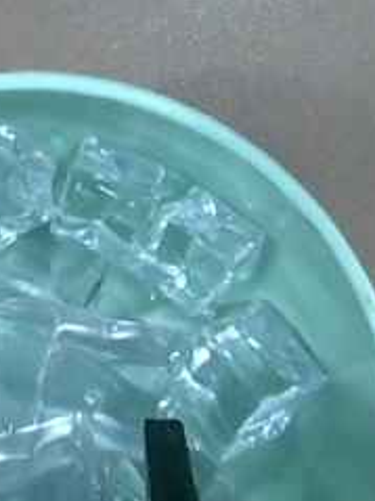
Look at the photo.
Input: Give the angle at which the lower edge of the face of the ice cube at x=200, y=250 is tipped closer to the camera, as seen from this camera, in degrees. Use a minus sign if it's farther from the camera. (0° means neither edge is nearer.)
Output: -21
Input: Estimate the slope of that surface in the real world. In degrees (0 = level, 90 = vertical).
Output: 15°.
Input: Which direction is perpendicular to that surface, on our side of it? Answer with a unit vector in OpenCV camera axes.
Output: x=-0.08, y=0.37, z=-0.93
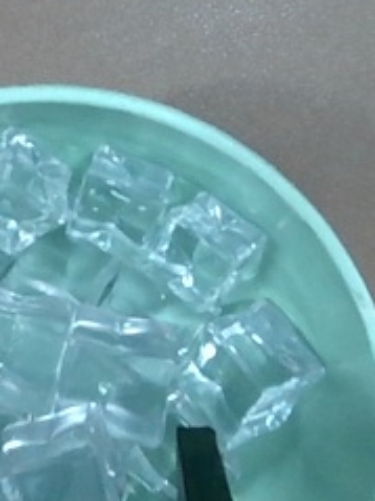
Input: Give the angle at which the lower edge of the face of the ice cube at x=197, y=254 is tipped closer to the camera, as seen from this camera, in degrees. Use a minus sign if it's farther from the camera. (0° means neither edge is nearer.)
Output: -28
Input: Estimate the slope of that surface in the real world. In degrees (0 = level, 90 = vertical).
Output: 23°.
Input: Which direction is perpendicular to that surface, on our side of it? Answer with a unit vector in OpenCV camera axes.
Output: x=-0.20, y=0.45, z=-0.87
